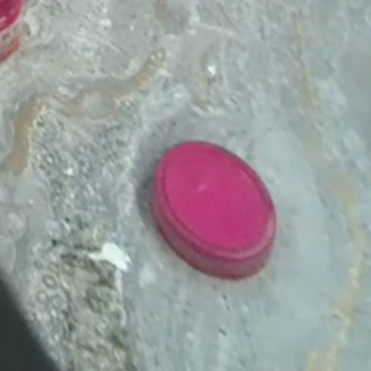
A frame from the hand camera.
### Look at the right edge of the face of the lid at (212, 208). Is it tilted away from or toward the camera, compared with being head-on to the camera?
Away

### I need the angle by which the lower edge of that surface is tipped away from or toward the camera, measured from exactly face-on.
Toward by 26 degrees

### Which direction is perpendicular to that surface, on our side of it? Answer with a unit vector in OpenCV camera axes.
x=0.16, y=-0.44, z=-0.88

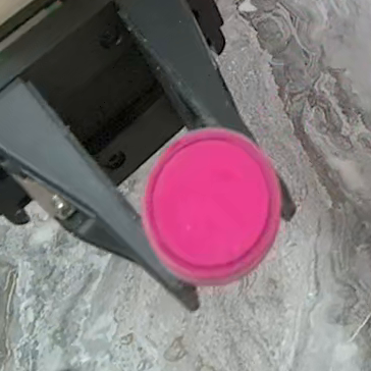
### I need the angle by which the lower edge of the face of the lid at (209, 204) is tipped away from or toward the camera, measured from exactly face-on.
Toward by 10 degrees

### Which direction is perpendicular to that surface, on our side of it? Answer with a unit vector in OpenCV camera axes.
x=-0.11, y=-0.20, z=-0.97

